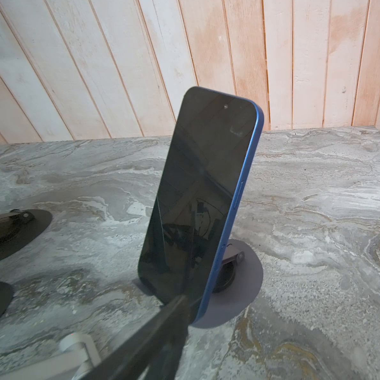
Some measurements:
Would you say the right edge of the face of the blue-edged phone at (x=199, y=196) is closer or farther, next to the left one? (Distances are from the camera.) closer
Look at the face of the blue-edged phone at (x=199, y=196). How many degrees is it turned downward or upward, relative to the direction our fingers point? 31 degrees upward
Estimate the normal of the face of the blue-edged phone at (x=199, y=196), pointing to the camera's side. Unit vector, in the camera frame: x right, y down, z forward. [-0.75, -0.04, -0.65]
